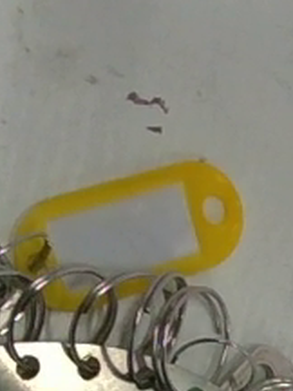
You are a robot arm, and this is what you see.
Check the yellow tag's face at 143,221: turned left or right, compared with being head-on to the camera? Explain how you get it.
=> Normal (right, down, forward): (0.38, -0.14, -0.92)
Result: Right.
